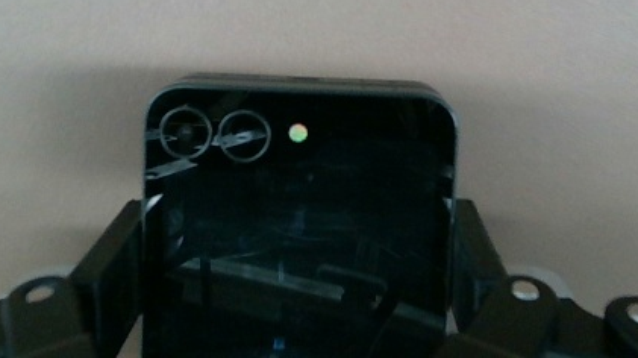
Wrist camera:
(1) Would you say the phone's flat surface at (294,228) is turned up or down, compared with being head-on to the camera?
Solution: down
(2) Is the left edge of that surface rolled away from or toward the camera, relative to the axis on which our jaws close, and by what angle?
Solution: toward by 3 degrees
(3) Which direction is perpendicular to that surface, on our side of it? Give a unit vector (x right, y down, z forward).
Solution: x=0.01, y=0.26, z=-0.97
